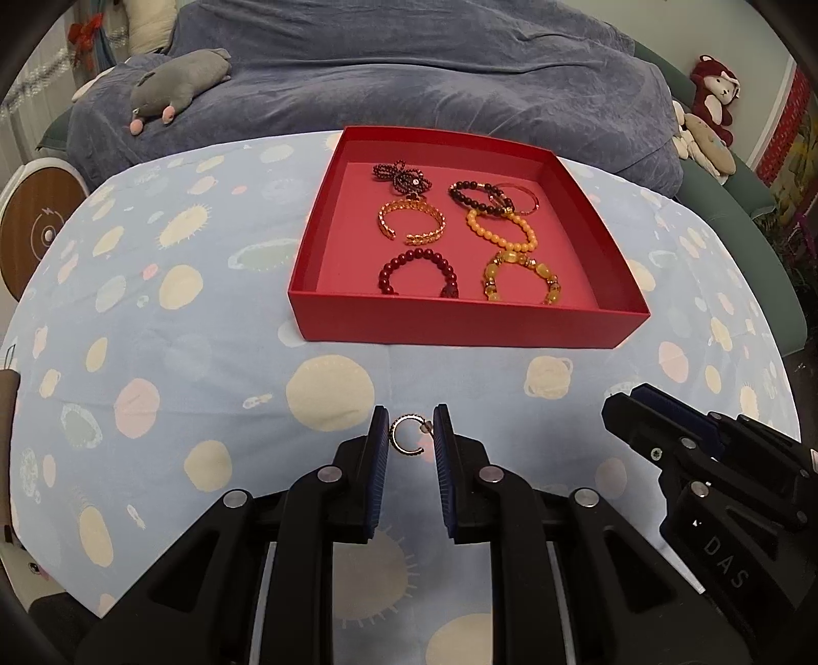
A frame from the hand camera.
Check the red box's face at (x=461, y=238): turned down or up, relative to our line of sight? up
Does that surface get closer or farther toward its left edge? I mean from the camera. closer
